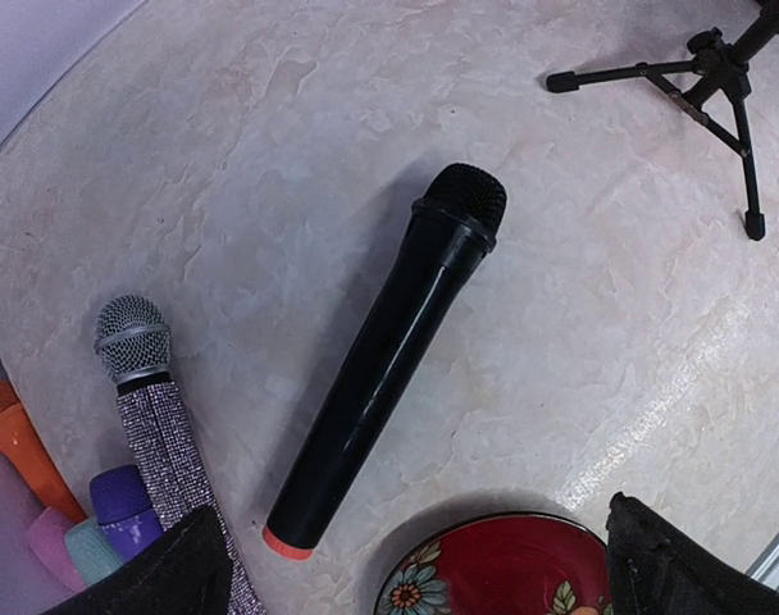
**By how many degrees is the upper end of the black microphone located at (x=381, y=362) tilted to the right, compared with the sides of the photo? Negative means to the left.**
27

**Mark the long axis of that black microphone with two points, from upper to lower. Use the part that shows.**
(x=480, y=170) and (x=281, y=554)

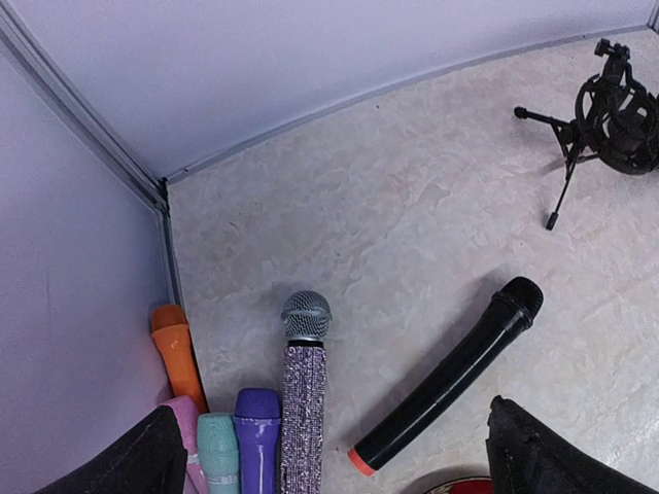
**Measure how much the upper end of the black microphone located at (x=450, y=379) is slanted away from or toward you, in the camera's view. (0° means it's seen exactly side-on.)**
4° away

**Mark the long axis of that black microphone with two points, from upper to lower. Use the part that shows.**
(x=533, y=283) and (x=356, y=465)

